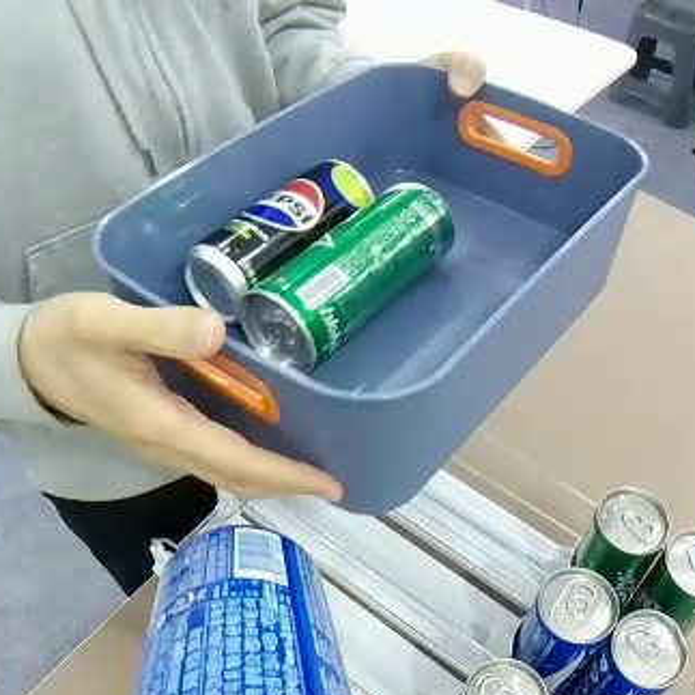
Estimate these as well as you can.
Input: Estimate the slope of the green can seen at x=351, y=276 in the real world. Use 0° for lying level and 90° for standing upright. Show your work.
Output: Ends: right x=444, y=201; left x=258, y=353
Axis, left to right (right, down, forward): [0.64, -0.57, 0.52]
Up: [-0.01, -0.68, -0.73]
Result: 0 degrees
